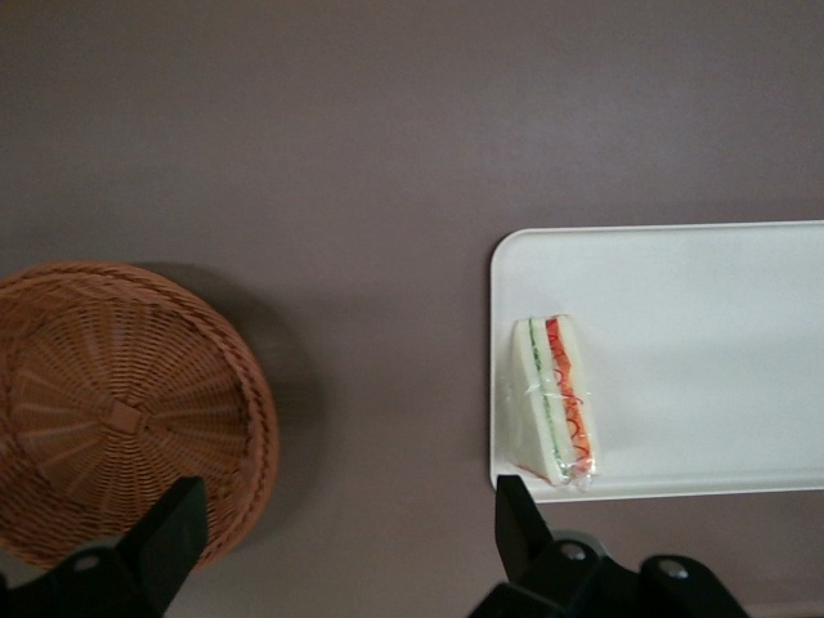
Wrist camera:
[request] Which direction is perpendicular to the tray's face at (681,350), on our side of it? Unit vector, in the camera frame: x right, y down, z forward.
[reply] (0.01, 0.19, -0.98)
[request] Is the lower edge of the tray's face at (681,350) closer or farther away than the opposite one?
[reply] farther away
